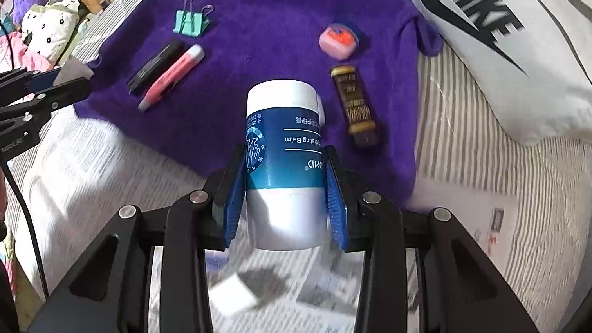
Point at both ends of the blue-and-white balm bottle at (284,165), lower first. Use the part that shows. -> (289,250) and (280,79)
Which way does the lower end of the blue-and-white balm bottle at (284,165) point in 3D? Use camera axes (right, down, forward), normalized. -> [0.06, 0.99, -0.11]
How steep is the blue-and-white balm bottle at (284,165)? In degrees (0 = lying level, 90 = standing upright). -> 8°
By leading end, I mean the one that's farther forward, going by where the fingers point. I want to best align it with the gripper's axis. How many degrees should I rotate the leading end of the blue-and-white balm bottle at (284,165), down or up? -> Turn it 51° down
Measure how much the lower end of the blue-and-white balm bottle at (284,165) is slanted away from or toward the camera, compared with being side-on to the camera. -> 7° toward the camera
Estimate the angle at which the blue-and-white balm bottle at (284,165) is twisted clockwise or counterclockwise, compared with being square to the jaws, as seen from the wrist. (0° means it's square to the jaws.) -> 4° counterclockwise
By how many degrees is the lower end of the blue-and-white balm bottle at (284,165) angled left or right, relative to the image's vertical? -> 3° right
